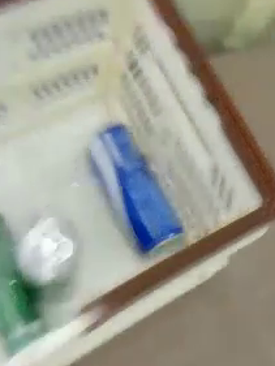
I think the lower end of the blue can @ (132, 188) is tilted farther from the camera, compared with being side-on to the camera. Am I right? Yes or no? No.
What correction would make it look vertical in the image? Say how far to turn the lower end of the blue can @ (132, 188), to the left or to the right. Turn it 28 degrees to the left.
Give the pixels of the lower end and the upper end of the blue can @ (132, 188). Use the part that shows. (164, 246) and (102, 129)
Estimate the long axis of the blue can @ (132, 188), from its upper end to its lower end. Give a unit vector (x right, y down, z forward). x=0.46, y=0.83, z=-0.32
